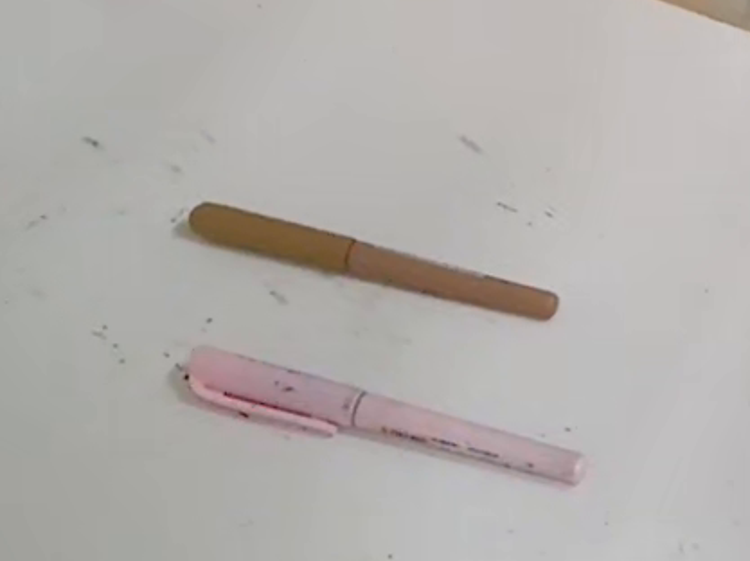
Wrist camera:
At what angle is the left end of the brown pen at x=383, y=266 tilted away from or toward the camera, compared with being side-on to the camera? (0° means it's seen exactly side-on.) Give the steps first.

Ends: left x=186, y=216; right x=557, y=310
Axis, right to left (right, down, forward): x=-0.93, y=-0.25, z=0.27
Result: 16 deg away

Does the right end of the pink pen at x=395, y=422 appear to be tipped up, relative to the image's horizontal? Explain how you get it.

Ends: right x=583, y=467; left x=182, y=372
Result: no

